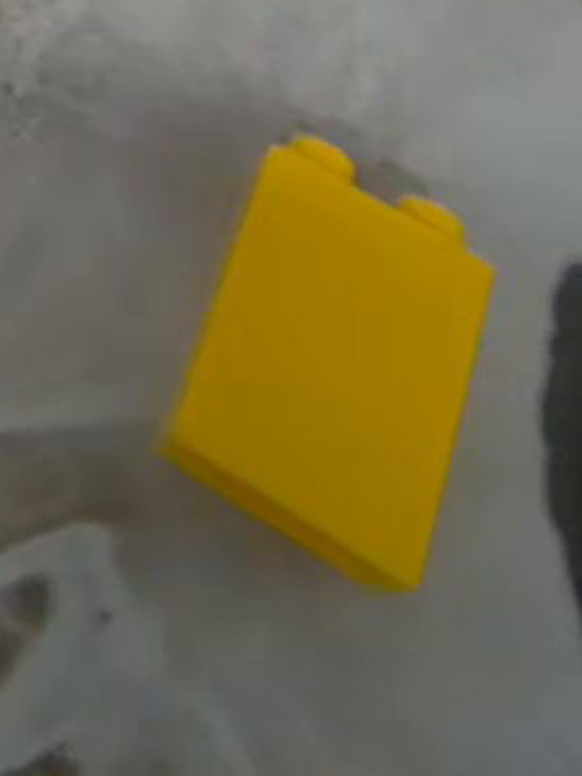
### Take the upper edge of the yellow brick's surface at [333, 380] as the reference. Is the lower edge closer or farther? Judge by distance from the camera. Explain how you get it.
Normal (right, down, forward): [0.24, -0.13, -0.96]
Result: closer

